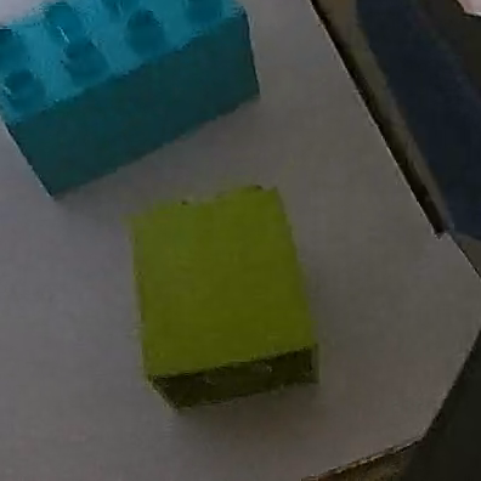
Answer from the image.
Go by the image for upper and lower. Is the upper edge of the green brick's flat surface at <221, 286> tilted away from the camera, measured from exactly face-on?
yes
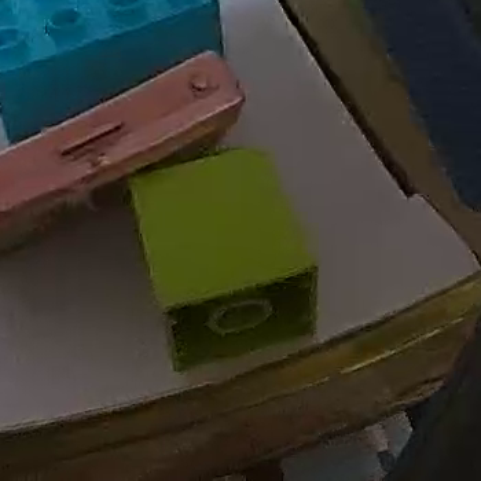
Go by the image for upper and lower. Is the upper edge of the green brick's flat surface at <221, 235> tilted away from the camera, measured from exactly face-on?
yes
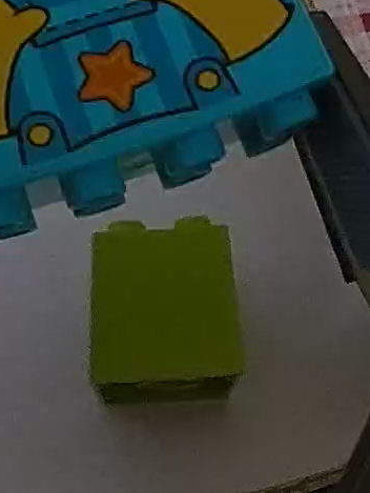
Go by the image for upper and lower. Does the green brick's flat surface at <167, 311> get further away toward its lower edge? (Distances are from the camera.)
no
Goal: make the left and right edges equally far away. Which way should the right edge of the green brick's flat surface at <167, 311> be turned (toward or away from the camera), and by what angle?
0 degrees
